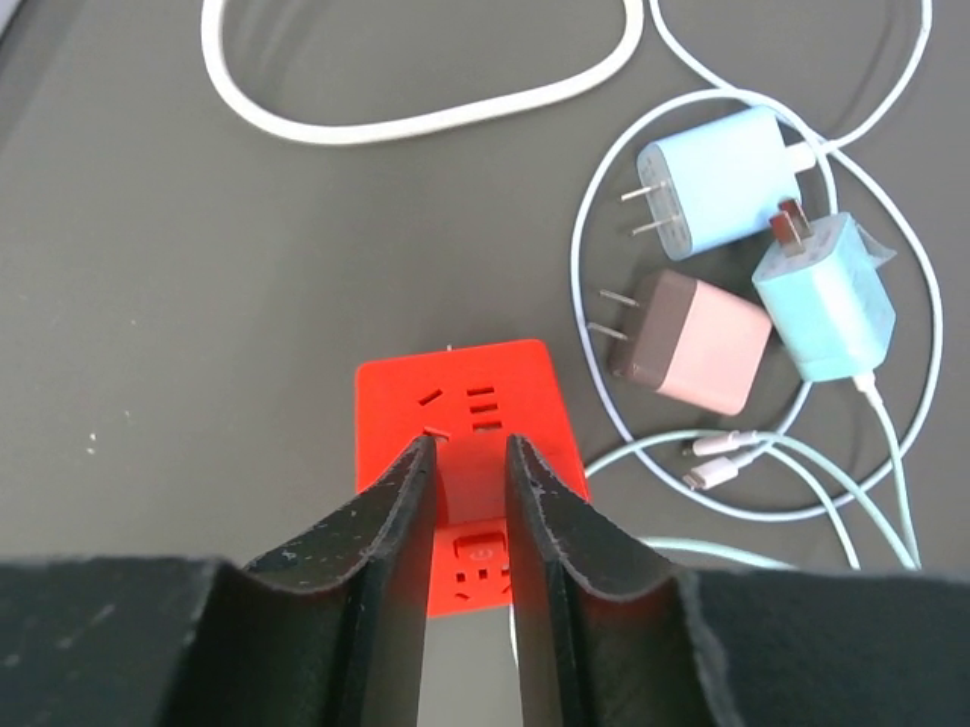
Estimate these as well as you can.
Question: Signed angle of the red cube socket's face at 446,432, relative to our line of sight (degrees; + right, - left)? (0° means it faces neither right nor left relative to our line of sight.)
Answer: -4

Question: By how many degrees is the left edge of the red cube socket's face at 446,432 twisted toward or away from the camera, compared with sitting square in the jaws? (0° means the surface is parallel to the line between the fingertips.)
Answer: away from the camera by 1 degree

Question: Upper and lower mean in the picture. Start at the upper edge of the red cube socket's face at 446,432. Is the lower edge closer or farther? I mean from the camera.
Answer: closer

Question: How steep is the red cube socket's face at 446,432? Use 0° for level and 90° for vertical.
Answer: 39 degrees

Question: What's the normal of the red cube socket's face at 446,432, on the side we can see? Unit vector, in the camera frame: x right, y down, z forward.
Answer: (0.00, -0.61, -0.79)

